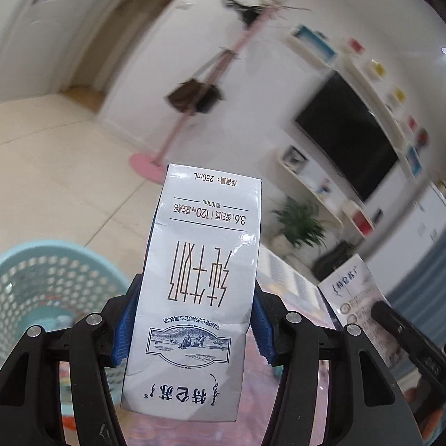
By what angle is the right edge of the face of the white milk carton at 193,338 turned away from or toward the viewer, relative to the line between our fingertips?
away by 2 degrees

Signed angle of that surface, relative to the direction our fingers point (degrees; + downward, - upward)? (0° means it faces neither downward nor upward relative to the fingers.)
-40

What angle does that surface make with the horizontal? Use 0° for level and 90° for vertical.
41 degrees

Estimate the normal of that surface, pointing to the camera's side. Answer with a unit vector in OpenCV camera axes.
x=0.17, y=-0.43, z=-0.89

